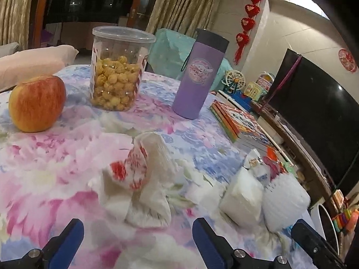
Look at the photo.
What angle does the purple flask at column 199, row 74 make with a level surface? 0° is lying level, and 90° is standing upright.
87°
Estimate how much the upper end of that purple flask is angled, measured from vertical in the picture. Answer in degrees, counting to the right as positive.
21
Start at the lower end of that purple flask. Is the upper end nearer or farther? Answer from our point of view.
nearer
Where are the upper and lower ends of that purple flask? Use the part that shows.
column 214, row 33 and column 182, row 116
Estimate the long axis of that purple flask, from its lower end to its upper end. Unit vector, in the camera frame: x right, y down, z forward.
x=0.36, y=-0.79, z=-0.49
